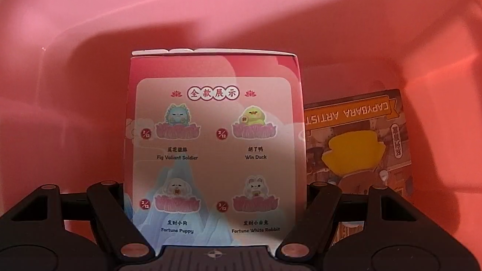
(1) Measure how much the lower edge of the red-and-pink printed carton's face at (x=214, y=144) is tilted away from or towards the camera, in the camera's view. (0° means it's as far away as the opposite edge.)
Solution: 1 degree towards
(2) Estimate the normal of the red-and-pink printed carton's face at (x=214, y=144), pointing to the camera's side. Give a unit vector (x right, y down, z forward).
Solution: [0.08, -0.05, -1.00]
